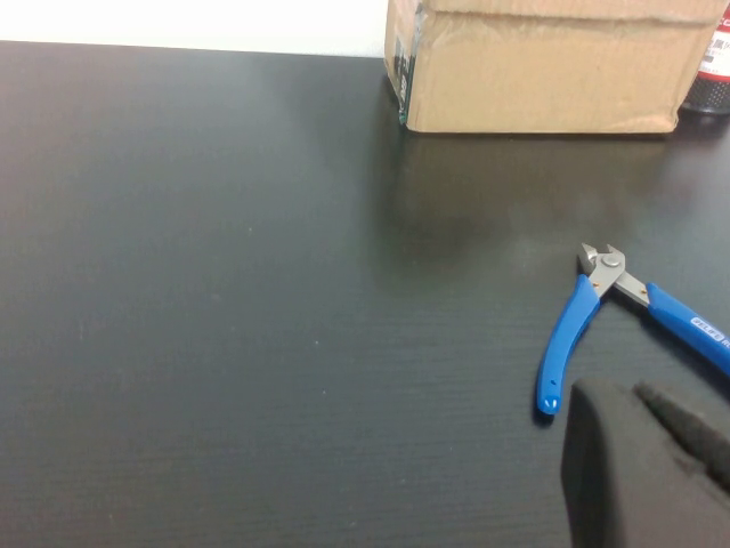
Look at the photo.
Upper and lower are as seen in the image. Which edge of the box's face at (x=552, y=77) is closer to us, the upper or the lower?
the upper edge
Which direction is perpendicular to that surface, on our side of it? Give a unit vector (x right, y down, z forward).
[0.06, 0.70, -0.71]
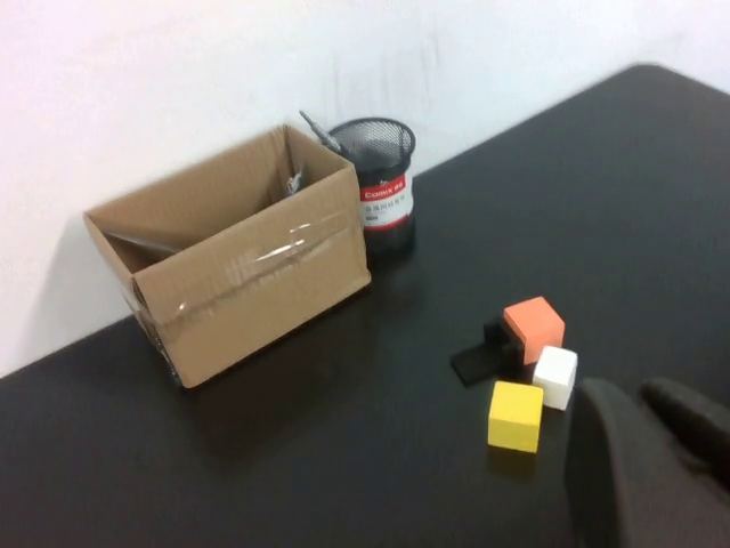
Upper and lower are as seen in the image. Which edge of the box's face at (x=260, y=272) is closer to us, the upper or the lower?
the upper edge
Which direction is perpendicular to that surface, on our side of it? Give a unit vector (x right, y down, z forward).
[0.55, 0.47, -0.69]
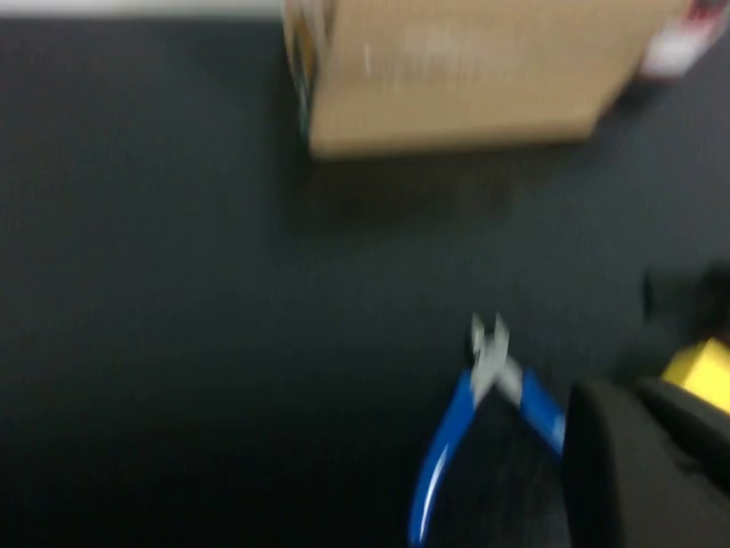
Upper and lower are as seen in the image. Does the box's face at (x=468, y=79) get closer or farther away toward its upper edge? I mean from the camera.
closer
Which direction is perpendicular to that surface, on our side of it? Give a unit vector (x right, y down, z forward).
[0.14, 0.93, -0.34]
